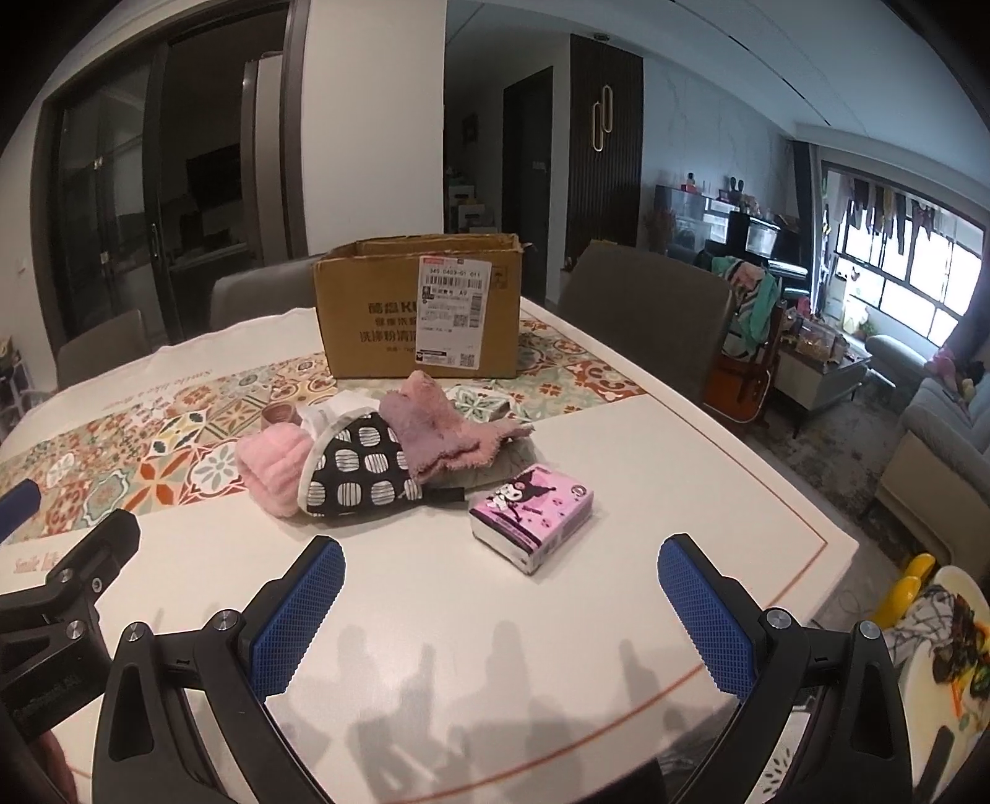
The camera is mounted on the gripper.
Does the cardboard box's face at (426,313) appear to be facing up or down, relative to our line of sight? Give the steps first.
Normal (right, down, forward): x=0.01, y=0.54, z=-0.84
Result: down
